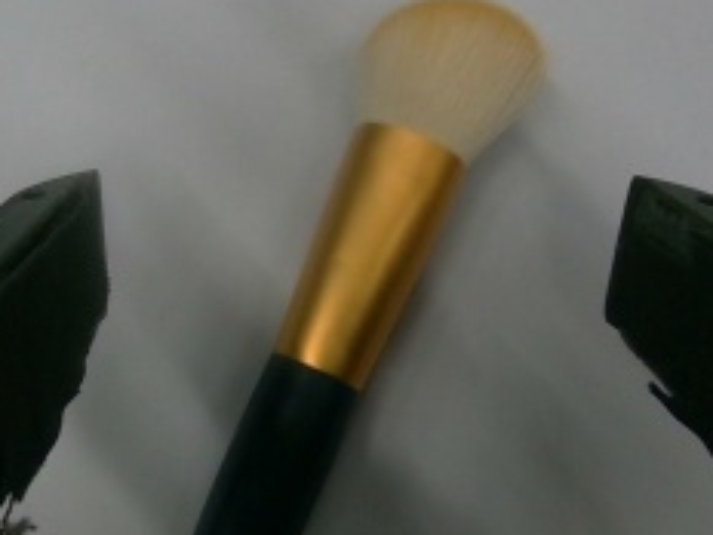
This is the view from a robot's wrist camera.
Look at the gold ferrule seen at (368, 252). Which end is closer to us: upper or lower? lower
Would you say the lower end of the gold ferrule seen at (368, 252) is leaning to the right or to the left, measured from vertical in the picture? left
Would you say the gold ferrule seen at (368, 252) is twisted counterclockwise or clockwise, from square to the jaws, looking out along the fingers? CW
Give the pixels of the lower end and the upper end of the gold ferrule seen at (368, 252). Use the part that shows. (320, 374) and (414, 132)
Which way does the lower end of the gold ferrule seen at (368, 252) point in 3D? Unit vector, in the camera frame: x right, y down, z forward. (-0.37, 0.92, -0.15)
